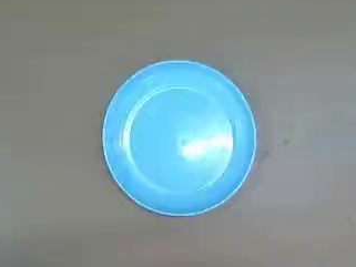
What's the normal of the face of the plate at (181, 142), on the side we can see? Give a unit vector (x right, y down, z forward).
(-0.09, -0.13, -0.99)
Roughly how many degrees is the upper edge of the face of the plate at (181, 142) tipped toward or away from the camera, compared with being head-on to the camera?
6° away from the camera
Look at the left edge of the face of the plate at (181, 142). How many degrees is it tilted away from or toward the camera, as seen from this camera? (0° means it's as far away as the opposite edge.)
5° away from the camera
